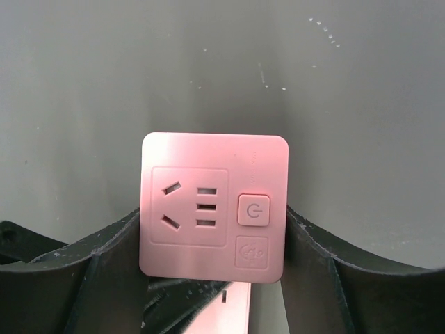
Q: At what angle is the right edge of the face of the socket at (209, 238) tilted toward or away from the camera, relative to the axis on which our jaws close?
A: 3 degrees toward the camera.
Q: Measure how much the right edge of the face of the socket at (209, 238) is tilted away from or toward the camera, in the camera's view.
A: 5 degrees toward the camera.
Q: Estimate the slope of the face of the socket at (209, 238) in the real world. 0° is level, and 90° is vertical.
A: 16 degrees.
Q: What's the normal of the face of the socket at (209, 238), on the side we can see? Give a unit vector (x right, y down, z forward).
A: (-0.03, -0.07, -1.00)
